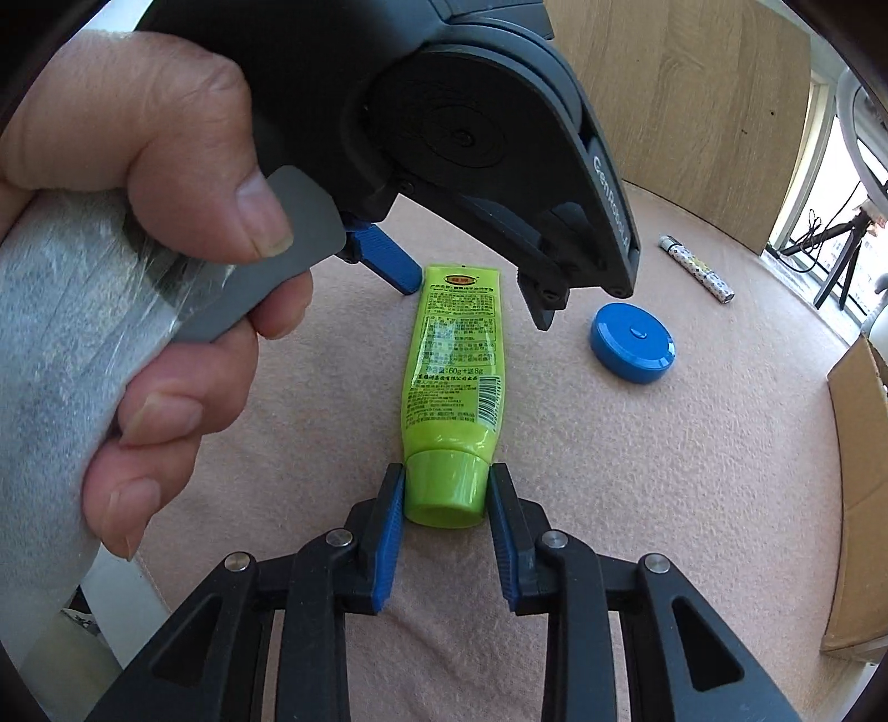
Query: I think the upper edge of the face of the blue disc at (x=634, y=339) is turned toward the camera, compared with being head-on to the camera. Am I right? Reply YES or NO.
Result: NO
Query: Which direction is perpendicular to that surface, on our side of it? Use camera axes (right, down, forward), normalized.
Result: [-0.03, -0.63, -0.78]
